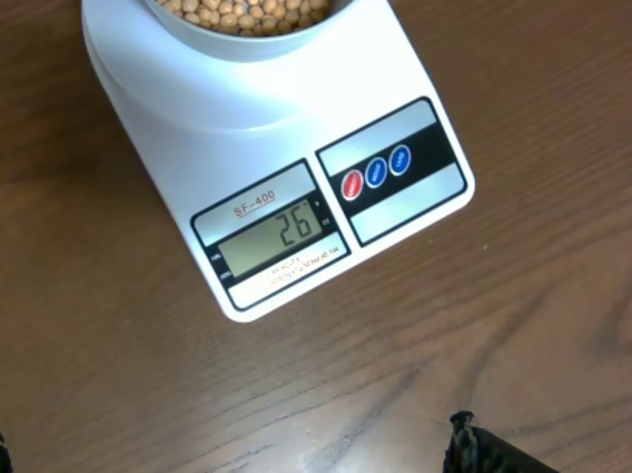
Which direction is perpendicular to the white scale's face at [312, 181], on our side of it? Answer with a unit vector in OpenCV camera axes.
(0.26, -0.02, -0.97)
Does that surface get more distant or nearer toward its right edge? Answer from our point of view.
More distant
